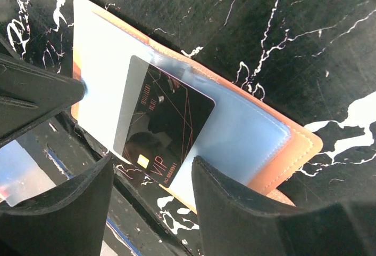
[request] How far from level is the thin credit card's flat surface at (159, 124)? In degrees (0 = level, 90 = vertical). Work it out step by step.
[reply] Normal (right, down, forward): [-0.43, 0.46, -0.78]
Up: [-0.44, 0.47, -0.77]
Result: 1°
